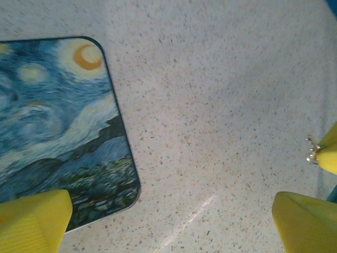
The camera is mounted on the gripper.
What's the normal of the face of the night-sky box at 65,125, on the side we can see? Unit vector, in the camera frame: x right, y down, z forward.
x=0.35, y=-0.19, z=-0.92

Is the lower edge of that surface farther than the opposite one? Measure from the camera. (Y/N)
N

